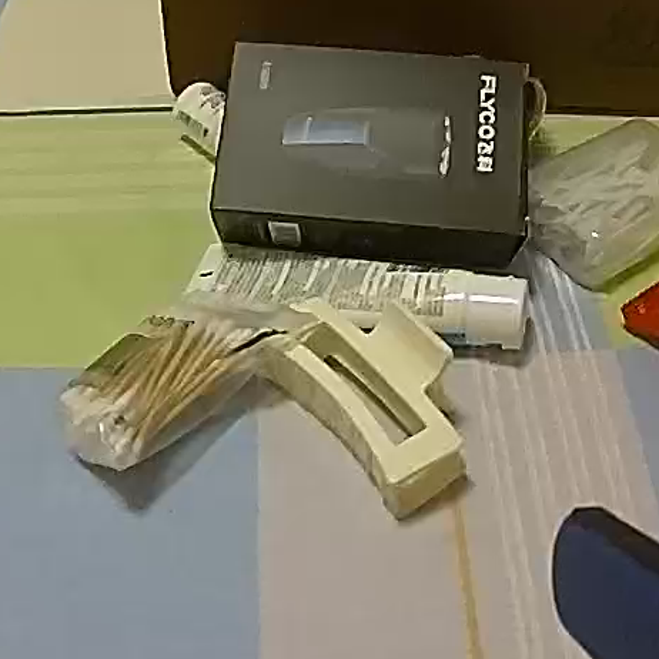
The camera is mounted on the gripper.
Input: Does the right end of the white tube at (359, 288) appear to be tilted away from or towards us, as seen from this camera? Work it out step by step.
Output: Ends: right (528, 311); left (189, 265)
Axis, left to right (right, down, forward): (0.92, 0.14, -0.37)
Result: towards
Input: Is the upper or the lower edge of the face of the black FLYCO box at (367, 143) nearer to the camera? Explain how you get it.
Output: Normal (right, down, forward): (-0.05, -0.24, -0.97)
Result: lower
